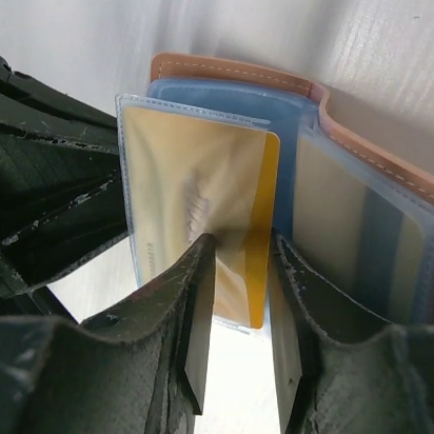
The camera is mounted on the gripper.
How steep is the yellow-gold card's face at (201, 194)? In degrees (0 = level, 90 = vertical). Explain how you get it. Normal (right, down, forward): x=-0.38, y=0.45, z=-0.81
Up: x=-0.67, y=0.24, z=-0.70
Result: 22 degrees
